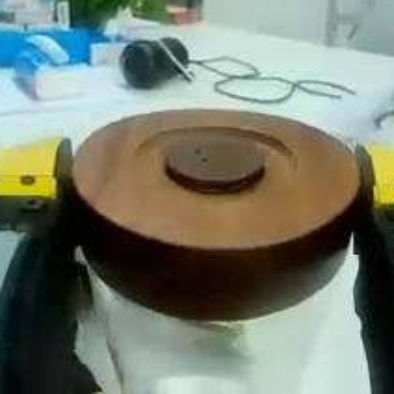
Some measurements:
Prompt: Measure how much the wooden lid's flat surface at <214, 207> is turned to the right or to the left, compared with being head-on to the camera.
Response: 3 degrees right.

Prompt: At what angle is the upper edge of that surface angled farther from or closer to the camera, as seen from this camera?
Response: 42 degrees farther.

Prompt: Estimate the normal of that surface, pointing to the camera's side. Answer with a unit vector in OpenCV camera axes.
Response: [0.02, -0.69, -0.72]

